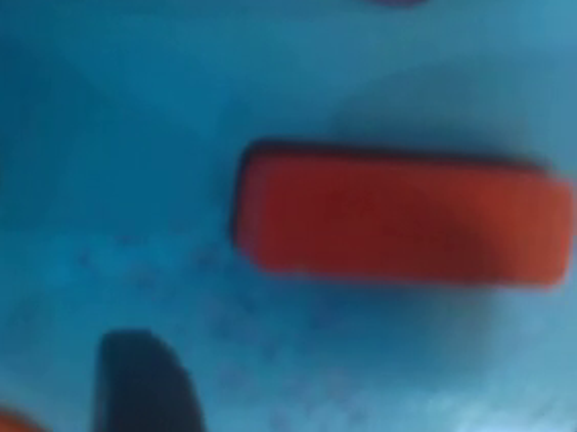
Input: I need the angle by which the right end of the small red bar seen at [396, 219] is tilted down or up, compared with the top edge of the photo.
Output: 5 deg down.
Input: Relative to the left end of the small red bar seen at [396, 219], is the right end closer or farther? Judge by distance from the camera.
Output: Farther.
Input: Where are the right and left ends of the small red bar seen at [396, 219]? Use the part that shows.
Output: [573, 233] and [235, 206]
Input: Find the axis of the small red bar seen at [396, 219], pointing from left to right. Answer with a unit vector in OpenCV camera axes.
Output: (0.97, 0.08, 0.22)
